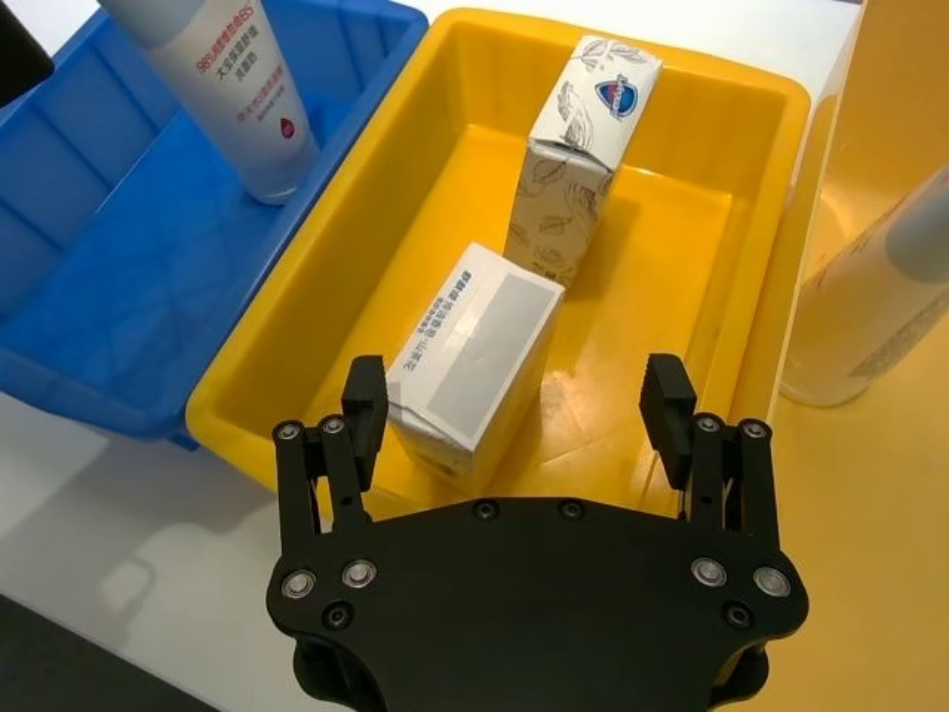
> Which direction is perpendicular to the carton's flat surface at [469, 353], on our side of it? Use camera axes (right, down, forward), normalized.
x=0.00, y=-0.36, z=-0.93
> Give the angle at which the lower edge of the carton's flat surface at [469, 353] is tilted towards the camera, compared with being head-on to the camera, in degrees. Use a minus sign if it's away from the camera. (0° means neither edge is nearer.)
21
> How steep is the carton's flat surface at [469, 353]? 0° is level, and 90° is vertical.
6 deg
